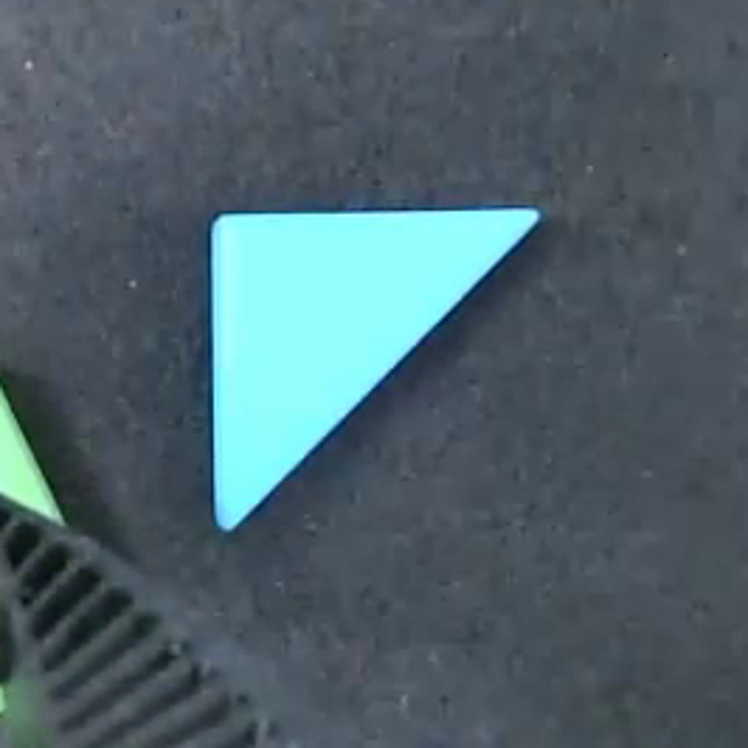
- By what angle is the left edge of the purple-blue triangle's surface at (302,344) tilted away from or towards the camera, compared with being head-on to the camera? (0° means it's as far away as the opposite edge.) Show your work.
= Normal (right, down, forward): x=0.18, y=0.01, z=-0.98
Result: Towards by 7 deg.
